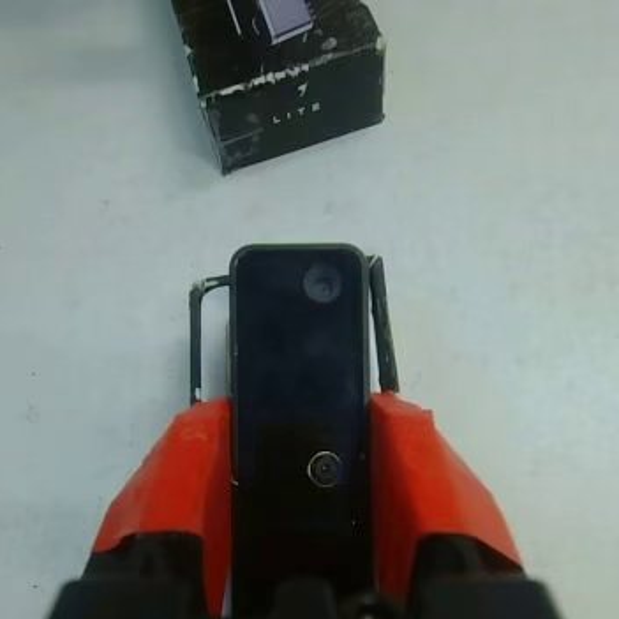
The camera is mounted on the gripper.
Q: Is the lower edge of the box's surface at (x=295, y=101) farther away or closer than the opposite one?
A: Farther away.
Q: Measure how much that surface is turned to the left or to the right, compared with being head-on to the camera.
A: 18° right.
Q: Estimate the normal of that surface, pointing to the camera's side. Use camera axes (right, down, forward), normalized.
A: [0.27, 0.77, -0.58]
